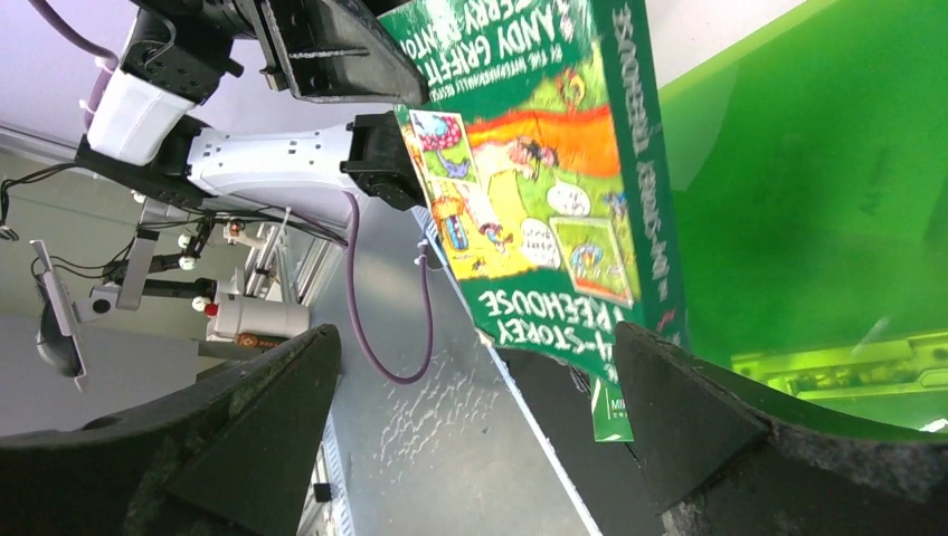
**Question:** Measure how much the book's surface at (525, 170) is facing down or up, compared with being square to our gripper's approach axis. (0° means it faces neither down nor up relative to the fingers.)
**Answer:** up by 7 degrees

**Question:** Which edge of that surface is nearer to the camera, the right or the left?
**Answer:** right

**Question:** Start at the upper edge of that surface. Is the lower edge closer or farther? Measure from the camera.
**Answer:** farther

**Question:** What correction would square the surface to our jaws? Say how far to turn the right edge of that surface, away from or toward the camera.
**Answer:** turn it away from the camera by 43 degrees

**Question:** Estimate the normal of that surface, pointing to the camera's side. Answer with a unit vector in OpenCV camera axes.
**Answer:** [-0.69, 0.50, -0.52]

